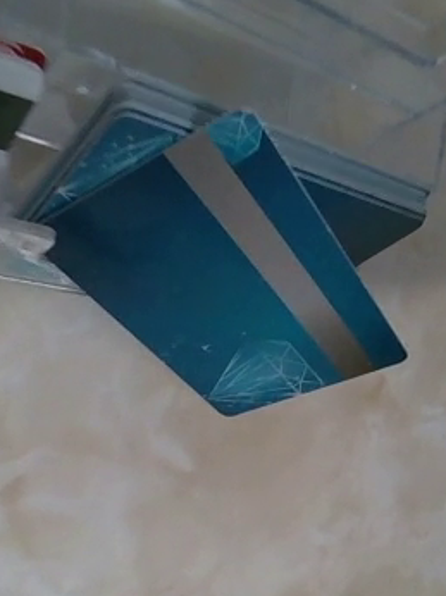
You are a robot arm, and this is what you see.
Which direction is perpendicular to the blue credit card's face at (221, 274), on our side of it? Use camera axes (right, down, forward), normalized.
x=-0.04, y=0.74, z=-0.67
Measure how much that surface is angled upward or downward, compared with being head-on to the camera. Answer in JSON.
{"direction": "down", "degrees": 46}
